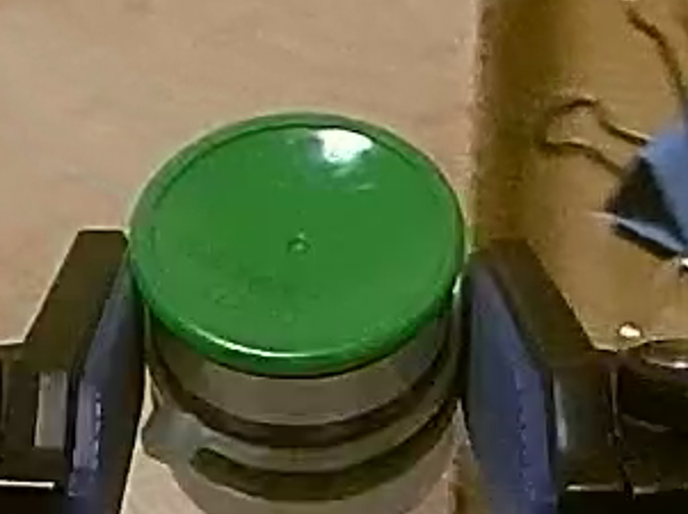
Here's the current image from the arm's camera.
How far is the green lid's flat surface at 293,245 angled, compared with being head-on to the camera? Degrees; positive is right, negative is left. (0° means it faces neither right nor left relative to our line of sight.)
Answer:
-2
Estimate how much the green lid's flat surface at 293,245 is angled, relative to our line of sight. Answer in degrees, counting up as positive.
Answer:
42
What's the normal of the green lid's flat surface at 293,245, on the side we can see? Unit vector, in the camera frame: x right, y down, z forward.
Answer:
[-0.01, -0.66, -0.75]
